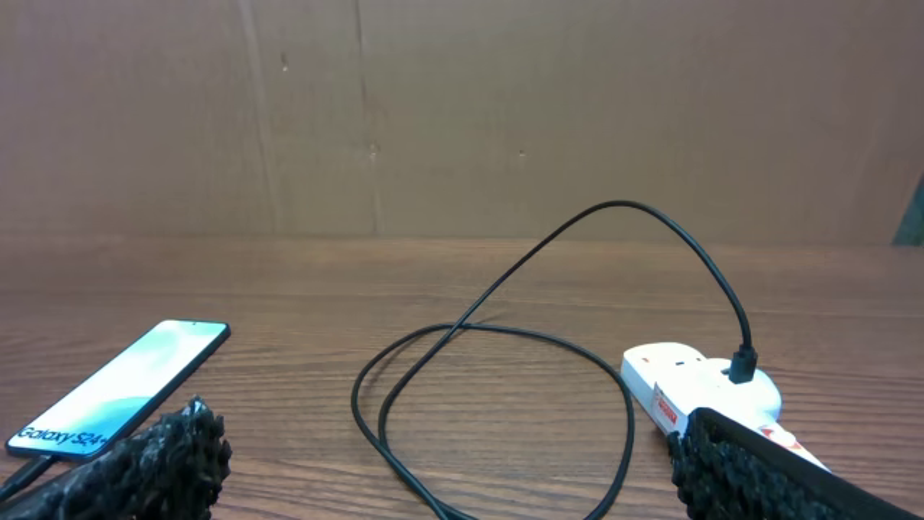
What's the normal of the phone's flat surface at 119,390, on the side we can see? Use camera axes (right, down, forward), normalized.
[-0.04, -0.90, -0.44]
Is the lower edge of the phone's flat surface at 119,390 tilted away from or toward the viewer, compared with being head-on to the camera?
Toward the viewer
